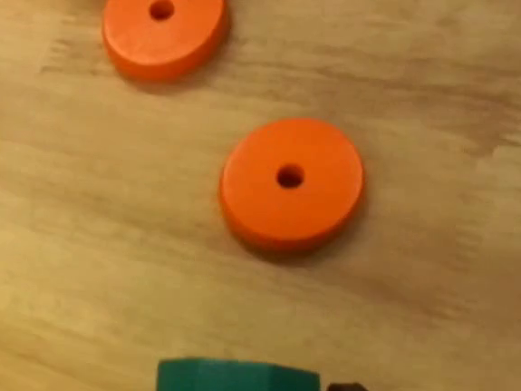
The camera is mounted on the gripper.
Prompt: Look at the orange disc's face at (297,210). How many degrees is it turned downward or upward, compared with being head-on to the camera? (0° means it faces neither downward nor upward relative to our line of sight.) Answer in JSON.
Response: {"direction": "up", "degrees": 20}

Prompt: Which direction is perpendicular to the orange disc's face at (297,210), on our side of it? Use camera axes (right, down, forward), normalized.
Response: (-0.01, -0.36, -0.93)

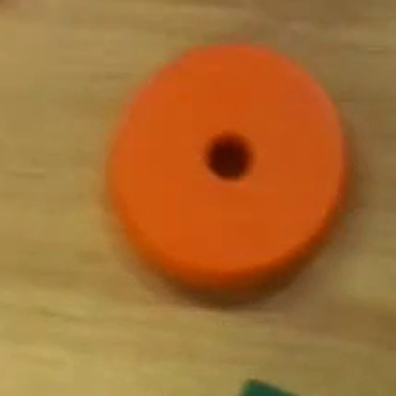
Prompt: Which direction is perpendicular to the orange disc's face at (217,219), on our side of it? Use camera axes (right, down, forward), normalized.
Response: (-0.03, -0.23, -0.97)

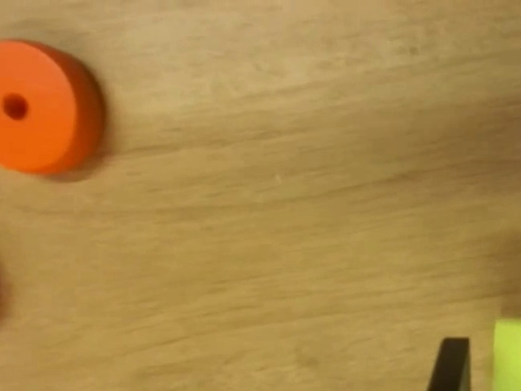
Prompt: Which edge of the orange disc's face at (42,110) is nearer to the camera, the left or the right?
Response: The right edge

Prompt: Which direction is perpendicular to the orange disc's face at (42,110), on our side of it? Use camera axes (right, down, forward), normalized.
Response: (-0.43, 0.04, -0.90)

